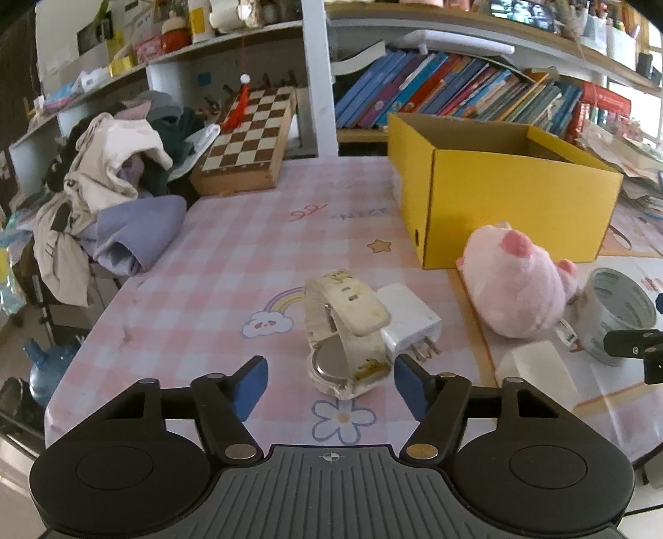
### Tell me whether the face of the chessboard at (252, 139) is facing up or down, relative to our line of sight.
up

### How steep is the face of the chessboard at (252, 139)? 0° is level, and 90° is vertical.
25 deg

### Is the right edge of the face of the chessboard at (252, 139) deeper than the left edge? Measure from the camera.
nope

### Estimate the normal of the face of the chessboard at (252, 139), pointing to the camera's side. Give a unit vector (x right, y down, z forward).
x=-0.10, y=-0.46, z=-0.88

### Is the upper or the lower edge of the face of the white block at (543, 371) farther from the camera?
upper

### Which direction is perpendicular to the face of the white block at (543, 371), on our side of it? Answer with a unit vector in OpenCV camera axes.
x=-0.07, y=-0.78, z=-0.62

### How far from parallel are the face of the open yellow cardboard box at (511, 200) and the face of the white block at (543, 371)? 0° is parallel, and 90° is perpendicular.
89 deg

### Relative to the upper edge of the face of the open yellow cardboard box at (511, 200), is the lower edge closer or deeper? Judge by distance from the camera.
deeper

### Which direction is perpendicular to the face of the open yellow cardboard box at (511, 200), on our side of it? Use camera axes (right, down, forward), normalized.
x=0.00, y=0.61, z=-0.79

